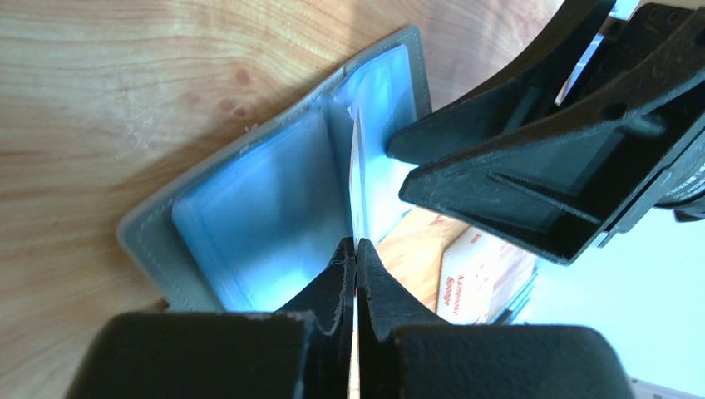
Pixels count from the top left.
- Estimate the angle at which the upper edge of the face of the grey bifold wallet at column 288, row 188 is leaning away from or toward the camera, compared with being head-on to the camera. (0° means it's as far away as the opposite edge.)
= 15 degrees toward
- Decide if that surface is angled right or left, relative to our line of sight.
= right
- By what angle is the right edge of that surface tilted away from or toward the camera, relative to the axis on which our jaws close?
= 50 degrees away
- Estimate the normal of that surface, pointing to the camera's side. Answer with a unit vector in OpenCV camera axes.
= (0.76, 0.22, -0.61)
